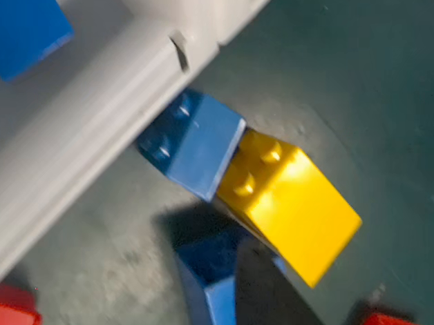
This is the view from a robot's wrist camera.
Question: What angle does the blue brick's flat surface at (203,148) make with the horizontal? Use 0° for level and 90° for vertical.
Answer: 2 degrees

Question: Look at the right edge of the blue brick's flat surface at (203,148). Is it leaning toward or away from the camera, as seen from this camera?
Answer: away

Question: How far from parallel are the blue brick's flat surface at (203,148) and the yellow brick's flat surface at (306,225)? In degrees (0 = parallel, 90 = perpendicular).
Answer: 2 degrees

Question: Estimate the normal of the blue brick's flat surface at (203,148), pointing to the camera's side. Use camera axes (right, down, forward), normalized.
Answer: [0.39, 0.24, -0.89]

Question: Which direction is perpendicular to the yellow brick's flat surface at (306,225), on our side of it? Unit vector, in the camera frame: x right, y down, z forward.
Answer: [0.43, 0.23, -0.88]

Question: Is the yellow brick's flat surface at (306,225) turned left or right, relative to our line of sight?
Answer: right

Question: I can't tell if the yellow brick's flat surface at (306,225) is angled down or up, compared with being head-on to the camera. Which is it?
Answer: down

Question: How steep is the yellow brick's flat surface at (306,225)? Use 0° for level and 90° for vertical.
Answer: 2 degrees

